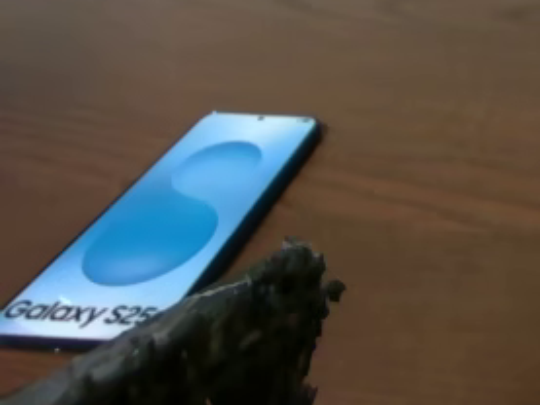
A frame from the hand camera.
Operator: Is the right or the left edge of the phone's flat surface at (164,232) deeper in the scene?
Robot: the left edge
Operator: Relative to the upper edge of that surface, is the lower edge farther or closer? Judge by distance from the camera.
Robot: closer
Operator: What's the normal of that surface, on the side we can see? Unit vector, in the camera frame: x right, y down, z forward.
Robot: (-0.28, -0.74, -0.61)
